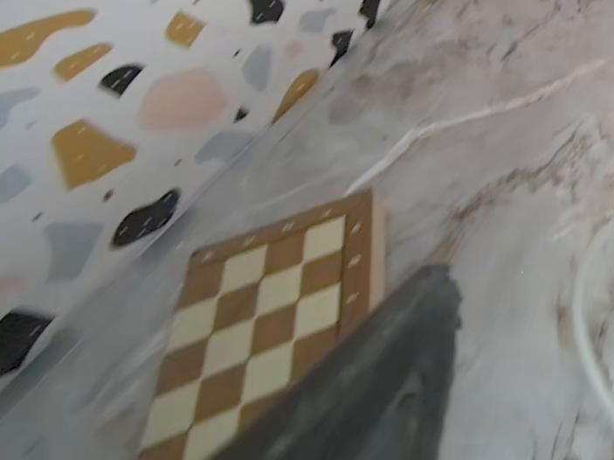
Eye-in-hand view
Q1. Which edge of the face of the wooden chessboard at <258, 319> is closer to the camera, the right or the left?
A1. the right edge

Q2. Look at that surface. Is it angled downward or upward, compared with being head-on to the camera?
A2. upward

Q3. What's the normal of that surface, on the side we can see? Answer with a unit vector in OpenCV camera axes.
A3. (-0.44, -0.53, -0.73)

